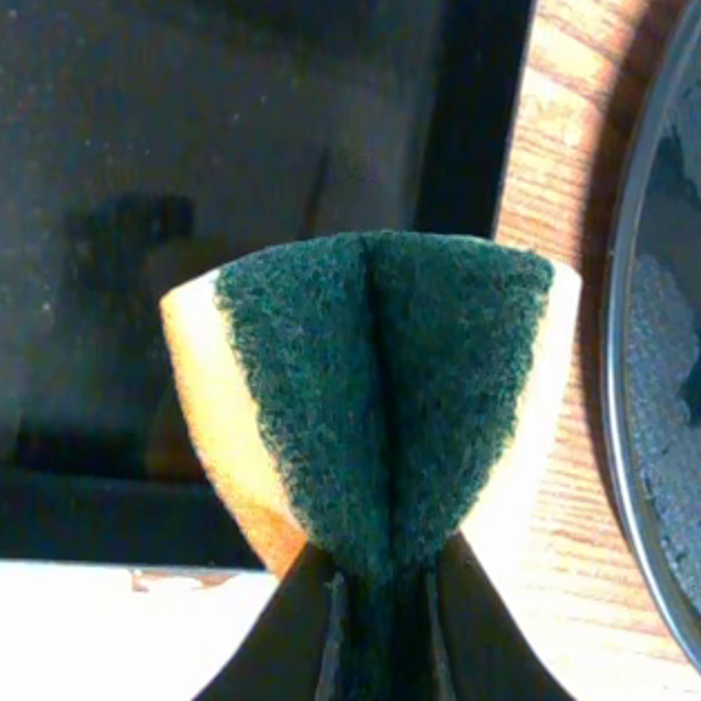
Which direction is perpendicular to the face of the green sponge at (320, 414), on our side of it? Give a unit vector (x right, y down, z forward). [0.00, -0.31, -0.95]
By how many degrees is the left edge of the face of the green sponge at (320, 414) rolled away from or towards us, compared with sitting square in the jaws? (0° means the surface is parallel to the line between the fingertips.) Towards us by 2 degrees
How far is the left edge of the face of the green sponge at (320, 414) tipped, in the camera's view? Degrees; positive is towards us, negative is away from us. -3
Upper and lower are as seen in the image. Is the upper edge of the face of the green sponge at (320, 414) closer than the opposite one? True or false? False
